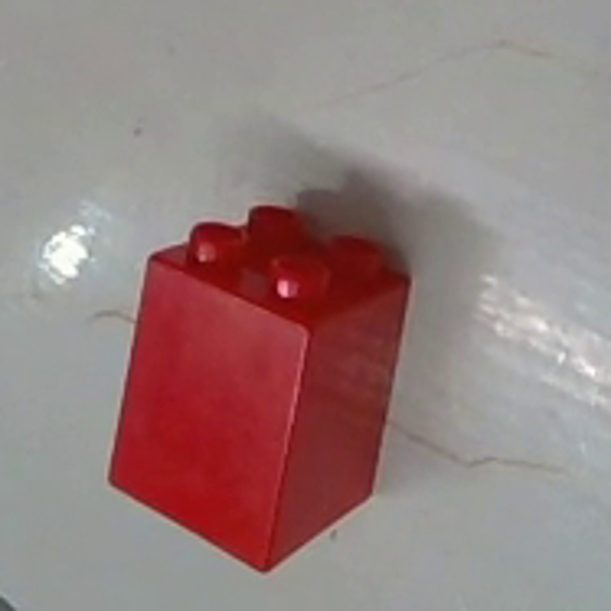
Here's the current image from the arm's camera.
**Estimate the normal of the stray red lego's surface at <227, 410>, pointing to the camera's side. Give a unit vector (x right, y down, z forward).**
x=-0.53, y=0.22, z=-0.82

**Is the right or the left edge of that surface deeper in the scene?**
the left edge

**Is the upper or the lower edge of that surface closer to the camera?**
the upper edge

